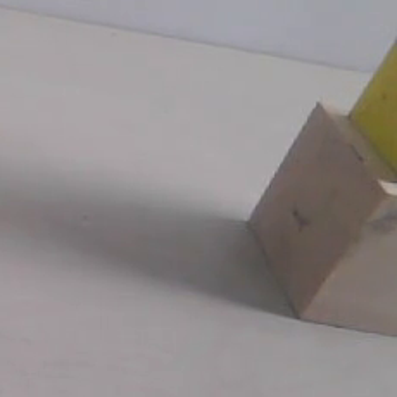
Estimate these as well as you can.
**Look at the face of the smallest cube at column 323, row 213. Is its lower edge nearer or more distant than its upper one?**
Nearer

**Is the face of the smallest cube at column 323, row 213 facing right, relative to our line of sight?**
No

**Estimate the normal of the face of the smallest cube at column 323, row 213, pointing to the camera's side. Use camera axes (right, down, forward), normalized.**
x=-0.89, y=-0.13, z=-0.44

